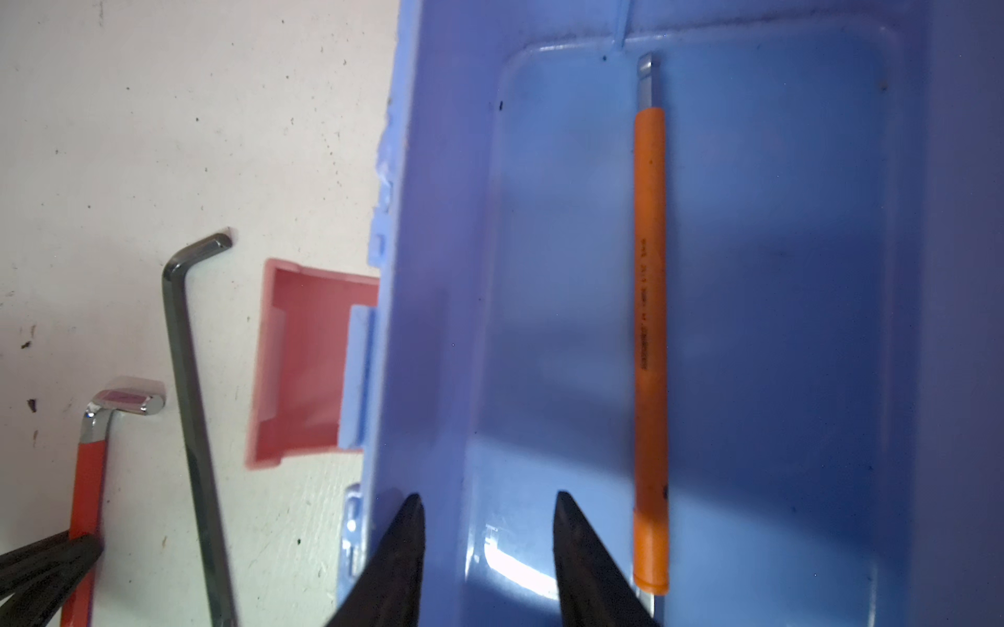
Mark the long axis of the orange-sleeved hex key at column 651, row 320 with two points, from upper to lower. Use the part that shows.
column 650, row 53 and column 651, row 595
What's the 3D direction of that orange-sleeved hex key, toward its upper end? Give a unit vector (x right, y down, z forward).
[0.02, -1.00, 0.06]
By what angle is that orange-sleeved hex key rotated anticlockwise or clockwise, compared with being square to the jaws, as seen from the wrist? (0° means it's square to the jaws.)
2 degrees clockwise.
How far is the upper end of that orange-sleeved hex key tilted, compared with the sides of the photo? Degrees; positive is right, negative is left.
0
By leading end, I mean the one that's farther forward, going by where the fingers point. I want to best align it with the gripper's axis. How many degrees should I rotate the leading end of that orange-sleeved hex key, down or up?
Turn it 60 degrees down.
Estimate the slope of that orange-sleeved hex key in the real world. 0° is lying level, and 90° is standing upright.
0 degrees.
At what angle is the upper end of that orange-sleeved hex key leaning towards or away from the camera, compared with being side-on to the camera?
4 degrees away from the camera.
